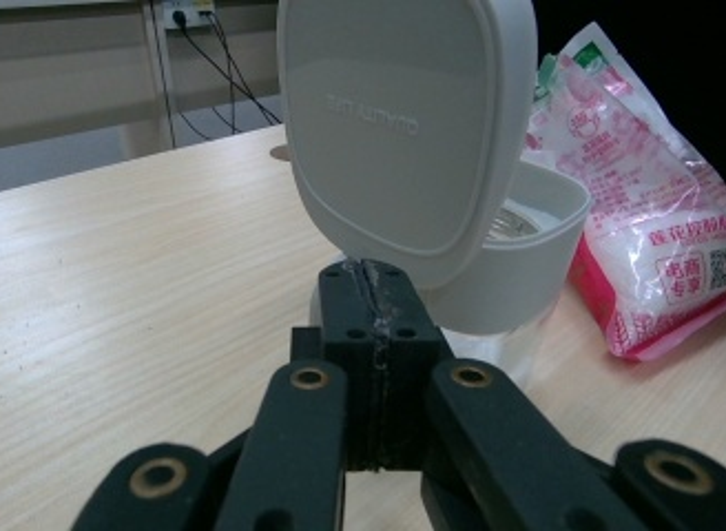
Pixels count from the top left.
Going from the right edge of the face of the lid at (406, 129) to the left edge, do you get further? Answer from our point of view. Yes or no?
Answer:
yes
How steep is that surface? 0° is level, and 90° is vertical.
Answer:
90 degrees
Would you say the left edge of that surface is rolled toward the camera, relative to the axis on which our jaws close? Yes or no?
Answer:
no
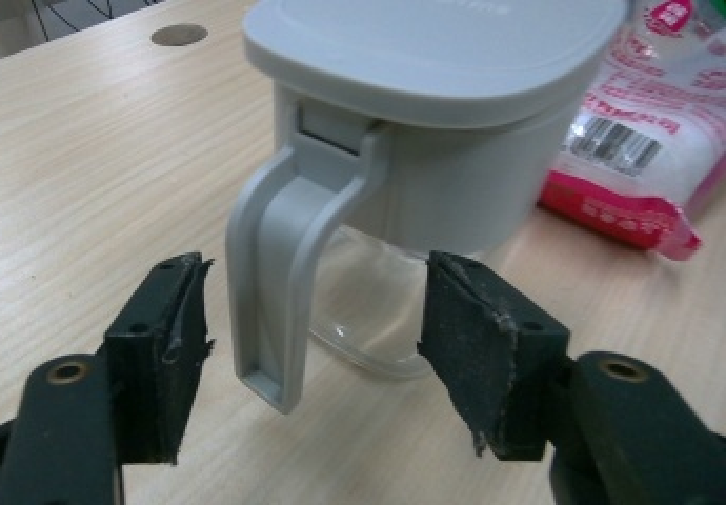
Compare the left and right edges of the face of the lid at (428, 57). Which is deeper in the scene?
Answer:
right
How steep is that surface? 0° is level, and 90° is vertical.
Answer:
2 degrees
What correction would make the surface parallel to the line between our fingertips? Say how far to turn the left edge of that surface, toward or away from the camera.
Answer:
turn it toward the camera by 2 degrees
